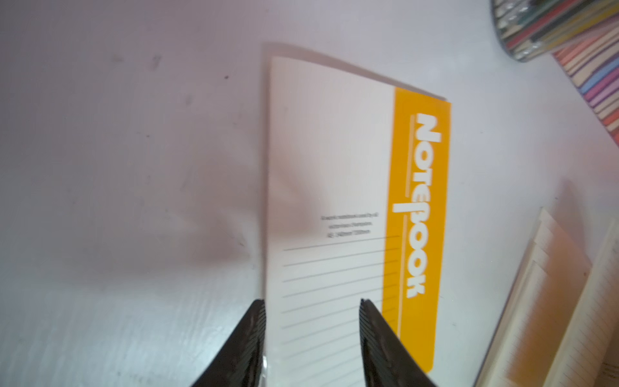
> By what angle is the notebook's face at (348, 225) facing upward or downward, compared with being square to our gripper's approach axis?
up by 22°
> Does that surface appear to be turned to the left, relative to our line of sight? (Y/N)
N
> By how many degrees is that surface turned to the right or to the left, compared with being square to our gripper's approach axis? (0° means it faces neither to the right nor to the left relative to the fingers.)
right by 25°
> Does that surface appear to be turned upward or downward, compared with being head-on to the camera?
down
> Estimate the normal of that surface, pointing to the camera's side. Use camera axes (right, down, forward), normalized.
[0.39, 0.09, -0.92]
